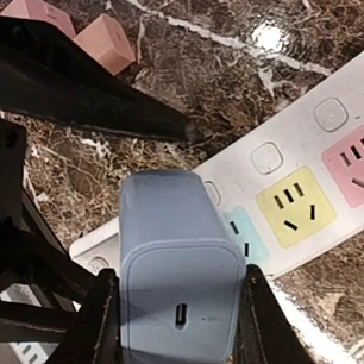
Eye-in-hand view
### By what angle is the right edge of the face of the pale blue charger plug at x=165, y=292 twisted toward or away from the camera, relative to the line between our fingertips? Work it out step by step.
Normal (right, down, forward): x=0.12, y=0.36, z=-0.93
Line between the fingertips: x=1.00, y=-0.01, z=0.00
Result: 7° away from the camera

